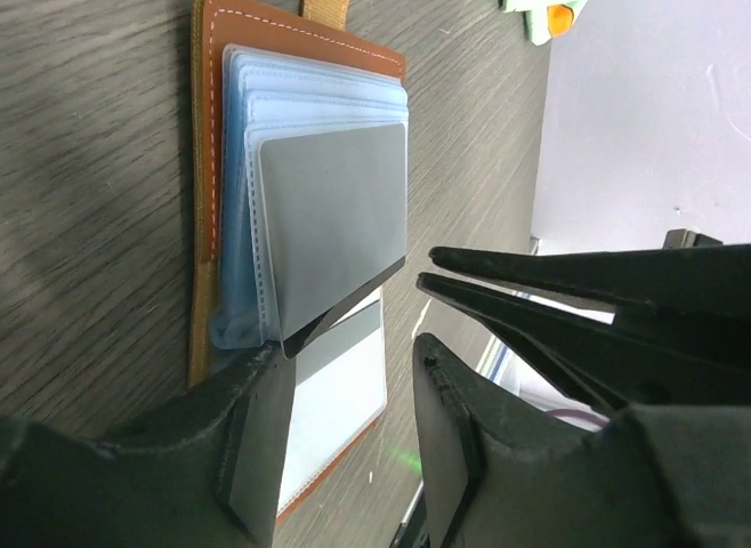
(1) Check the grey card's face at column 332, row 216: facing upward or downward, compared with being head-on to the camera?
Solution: down
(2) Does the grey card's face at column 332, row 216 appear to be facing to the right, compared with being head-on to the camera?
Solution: yes
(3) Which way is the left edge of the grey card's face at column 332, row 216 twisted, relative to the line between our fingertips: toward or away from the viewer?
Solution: toward
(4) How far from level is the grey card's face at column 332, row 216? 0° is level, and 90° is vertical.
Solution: 4°
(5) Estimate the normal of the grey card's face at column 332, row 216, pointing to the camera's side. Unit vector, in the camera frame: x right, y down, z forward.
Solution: (0.90, 0.15, -0.40)
